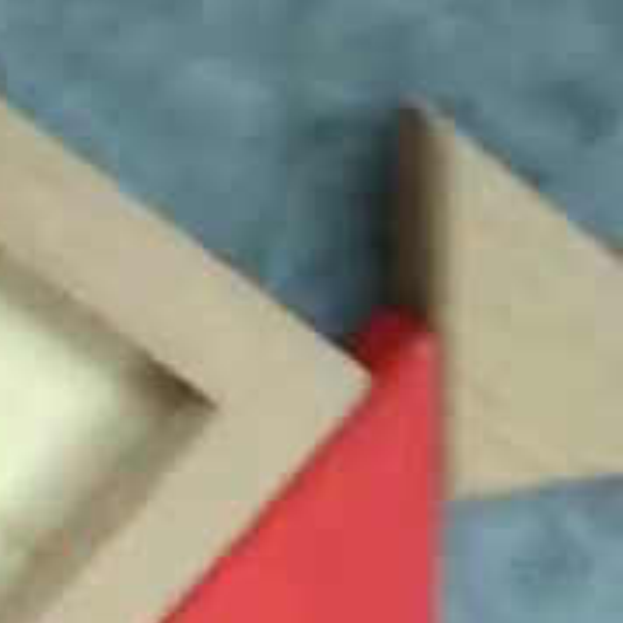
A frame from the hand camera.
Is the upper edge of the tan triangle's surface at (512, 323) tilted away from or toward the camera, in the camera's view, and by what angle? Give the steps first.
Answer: Normal (right, down, forward): (0.41, 0.28, -0.87)
Result: 19° toward the camera
